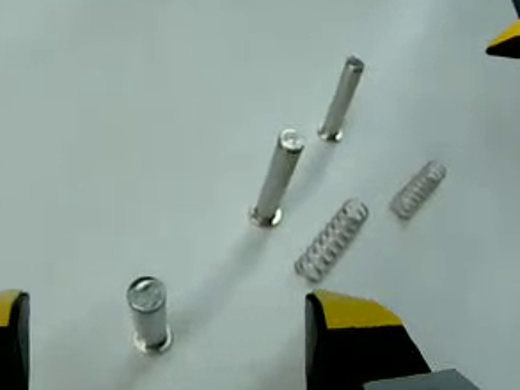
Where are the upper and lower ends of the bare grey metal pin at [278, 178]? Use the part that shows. [293, 129] and [260, 226]
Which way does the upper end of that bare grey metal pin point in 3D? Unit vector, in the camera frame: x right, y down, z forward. x=0.18, y=-0.59, z=-0.79
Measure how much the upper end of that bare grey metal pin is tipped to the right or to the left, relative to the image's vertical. 19 degrees right.
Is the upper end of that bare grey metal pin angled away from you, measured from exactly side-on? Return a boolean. False
